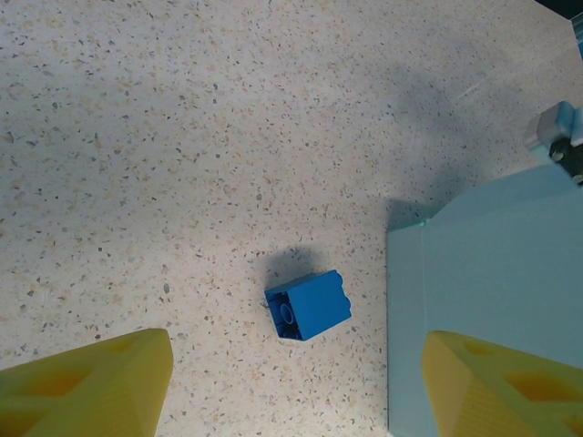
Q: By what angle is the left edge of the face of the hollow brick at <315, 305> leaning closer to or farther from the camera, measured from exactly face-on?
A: 32 deg closer to the camera.
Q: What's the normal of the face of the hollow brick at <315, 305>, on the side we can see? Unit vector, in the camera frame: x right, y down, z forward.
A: (0.48, -0.24, -0.84)
